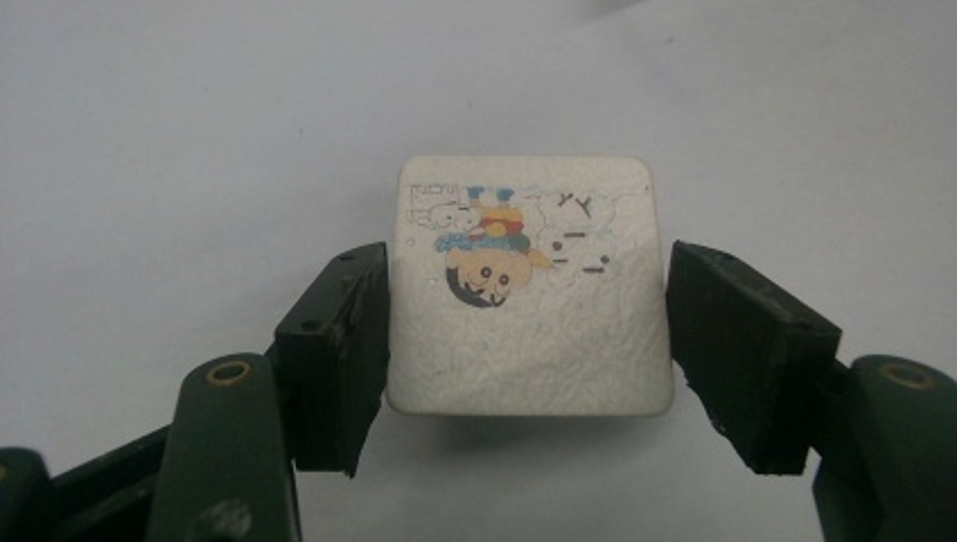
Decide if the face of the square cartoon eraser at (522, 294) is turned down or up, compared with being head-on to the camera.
up

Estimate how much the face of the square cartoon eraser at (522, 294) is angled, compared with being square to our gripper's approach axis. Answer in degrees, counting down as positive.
-35

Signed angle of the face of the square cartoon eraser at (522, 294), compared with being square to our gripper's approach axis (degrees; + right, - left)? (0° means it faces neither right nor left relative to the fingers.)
0

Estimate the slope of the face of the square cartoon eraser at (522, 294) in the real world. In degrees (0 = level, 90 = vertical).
6 deg

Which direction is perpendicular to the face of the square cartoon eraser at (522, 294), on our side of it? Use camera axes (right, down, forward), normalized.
x=0.00, y=-0.30, z=-0.95

